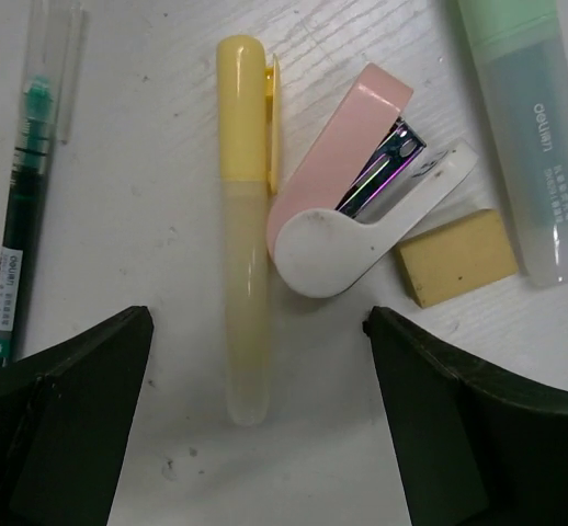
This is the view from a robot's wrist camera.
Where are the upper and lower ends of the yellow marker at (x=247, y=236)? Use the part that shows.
(x=250, y=36) and (x=245, y=424)
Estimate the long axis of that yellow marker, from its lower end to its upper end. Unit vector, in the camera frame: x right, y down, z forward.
x=0.03, y=-0.97, z=-0.22
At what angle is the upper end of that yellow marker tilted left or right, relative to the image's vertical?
1° right
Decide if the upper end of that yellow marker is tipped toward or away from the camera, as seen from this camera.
toward the camera
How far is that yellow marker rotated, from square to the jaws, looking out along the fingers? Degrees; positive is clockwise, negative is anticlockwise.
3
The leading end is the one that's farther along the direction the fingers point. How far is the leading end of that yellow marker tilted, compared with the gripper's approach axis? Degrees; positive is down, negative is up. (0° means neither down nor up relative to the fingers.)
-53
